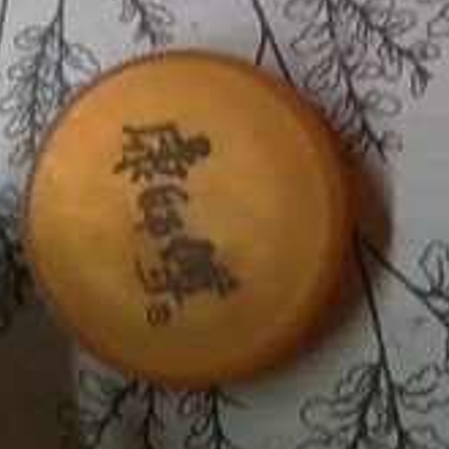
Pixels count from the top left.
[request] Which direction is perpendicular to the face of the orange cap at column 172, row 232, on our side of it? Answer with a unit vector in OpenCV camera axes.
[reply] [-0.12, -0.01, -0.99]
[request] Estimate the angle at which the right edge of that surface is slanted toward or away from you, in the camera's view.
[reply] Toward by 9°.
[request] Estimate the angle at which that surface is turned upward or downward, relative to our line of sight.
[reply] 0°.
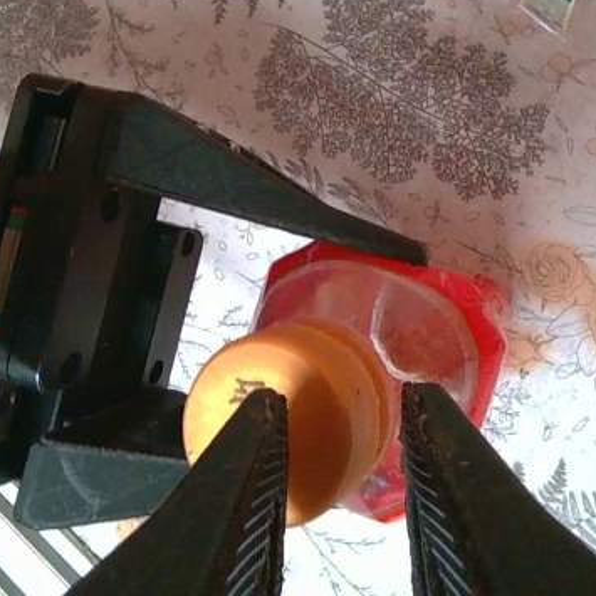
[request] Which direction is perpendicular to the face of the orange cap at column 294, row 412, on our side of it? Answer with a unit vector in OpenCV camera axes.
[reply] [-0.36, -0.02, -0.93]
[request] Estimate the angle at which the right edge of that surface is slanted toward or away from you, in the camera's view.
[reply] Toward by 21°.
